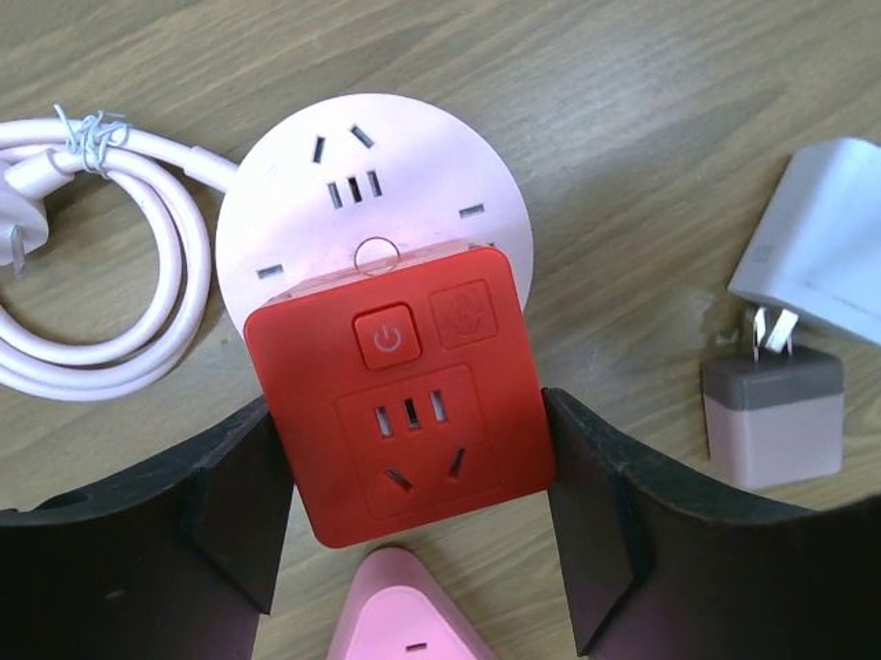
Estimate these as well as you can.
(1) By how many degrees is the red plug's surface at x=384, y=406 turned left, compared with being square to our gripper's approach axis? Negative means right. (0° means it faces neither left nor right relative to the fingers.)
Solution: -4
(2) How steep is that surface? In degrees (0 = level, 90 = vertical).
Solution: 1°.
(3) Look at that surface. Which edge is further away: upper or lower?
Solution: The lower edge.
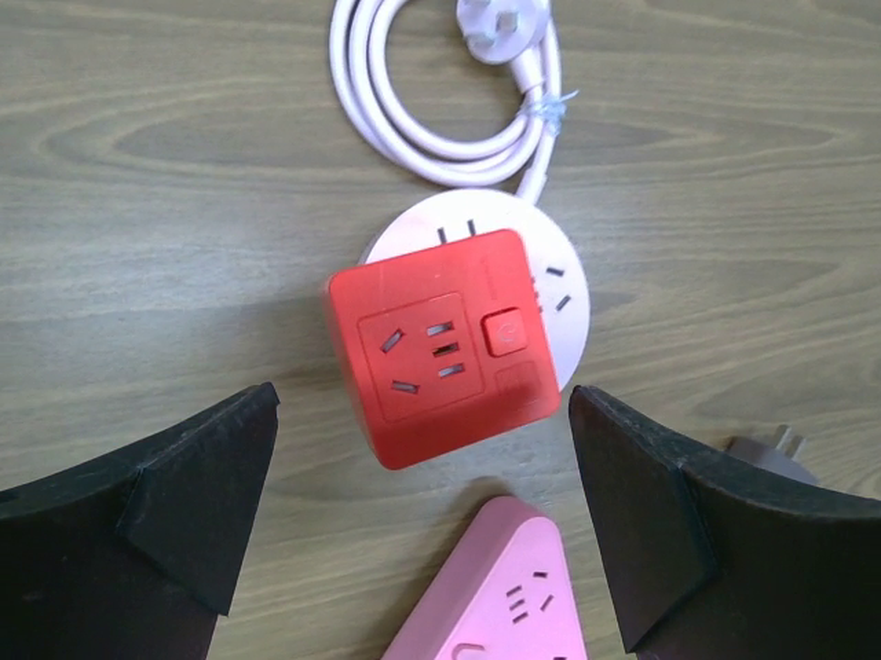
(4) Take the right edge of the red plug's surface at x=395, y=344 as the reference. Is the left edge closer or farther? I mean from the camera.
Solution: Closer.
